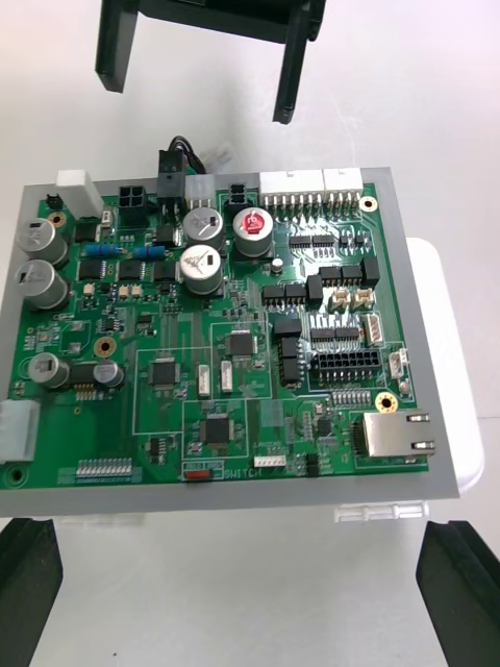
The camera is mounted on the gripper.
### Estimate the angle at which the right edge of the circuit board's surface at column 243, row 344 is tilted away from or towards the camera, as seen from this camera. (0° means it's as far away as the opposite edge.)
2° towards.

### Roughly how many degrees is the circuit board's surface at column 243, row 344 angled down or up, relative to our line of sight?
18° up.

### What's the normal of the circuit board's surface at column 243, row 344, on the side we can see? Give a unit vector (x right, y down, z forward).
x=-0.01, y=-0.34, z=-0.94

